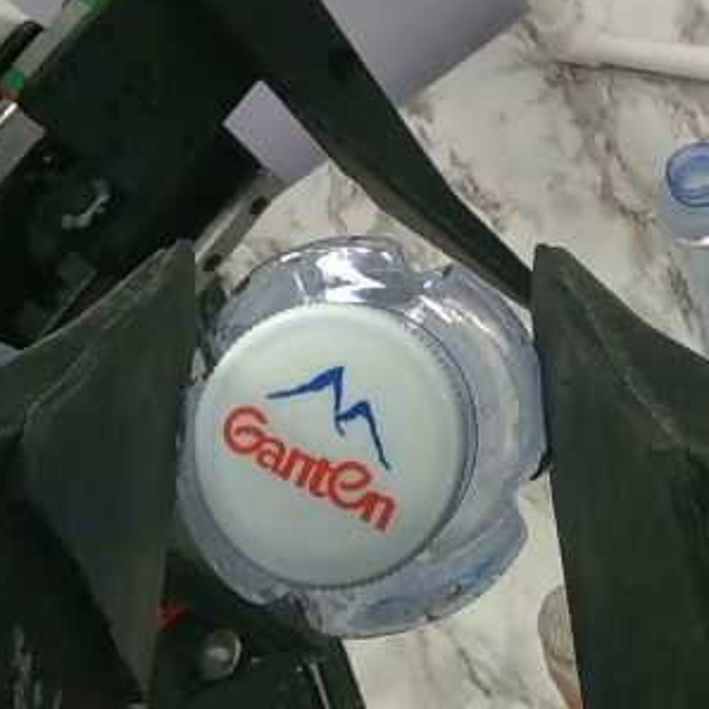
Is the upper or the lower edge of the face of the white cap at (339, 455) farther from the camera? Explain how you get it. Normal (right, down, forward): [-0.10, 0.09, -0.99]
Result: the lower edge
